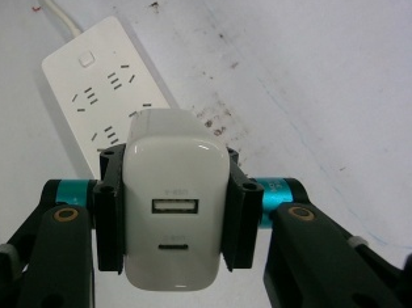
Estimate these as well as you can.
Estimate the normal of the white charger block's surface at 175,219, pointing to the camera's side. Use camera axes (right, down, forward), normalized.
(0.21, 0.28, -0.94)

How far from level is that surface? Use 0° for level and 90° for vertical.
27°.

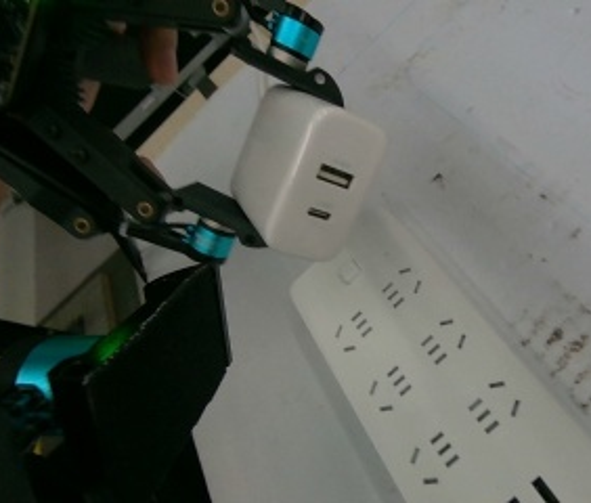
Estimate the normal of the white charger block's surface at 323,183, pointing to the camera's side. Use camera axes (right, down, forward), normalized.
(0.21, 0.40, -0.89)

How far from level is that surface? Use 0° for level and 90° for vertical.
70°.

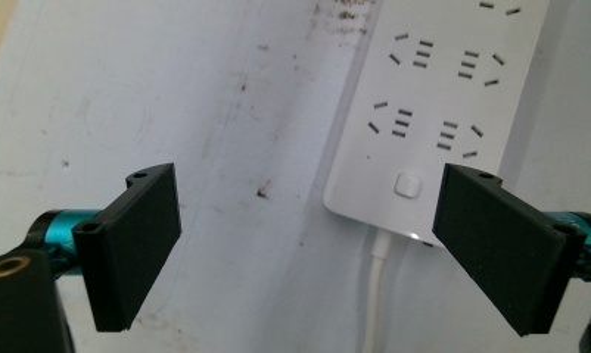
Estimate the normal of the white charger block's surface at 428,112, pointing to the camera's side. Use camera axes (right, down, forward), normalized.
(-0.09, -0.07, -0.99)

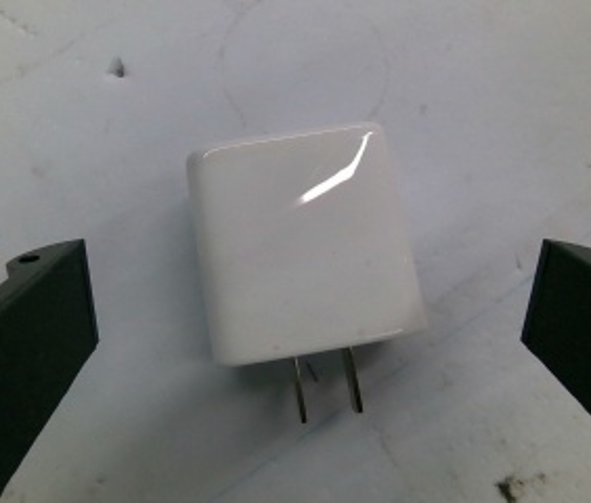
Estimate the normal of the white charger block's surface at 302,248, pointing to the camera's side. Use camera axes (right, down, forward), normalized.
(0.09, -0.14, -0.99)

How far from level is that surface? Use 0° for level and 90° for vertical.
2°.

